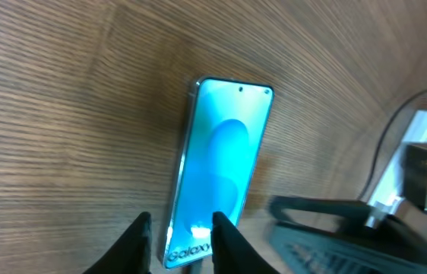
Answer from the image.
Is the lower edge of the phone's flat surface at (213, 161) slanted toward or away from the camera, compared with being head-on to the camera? away
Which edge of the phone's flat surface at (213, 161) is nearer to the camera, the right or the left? left
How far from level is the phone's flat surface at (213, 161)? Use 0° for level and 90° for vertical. 3 deg
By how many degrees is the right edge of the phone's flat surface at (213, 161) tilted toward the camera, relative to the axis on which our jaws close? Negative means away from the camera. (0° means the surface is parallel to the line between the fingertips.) -30
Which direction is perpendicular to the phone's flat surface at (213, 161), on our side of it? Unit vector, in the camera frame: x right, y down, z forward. [0.59, 0.33, -0.74]
